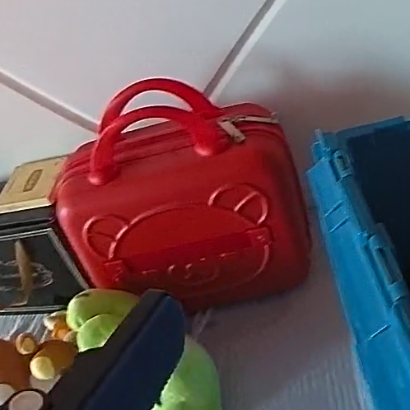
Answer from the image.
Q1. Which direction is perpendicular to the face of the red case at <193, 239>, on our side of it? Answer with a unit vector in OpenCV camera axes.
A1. (0.00, 0.59, -0.81)

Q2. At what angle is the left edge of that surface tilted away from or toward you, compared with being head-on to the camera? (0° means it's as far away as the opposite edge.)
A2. 0 degrees

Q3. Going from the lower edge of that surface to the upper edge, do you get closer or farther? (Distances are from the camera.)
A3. closer

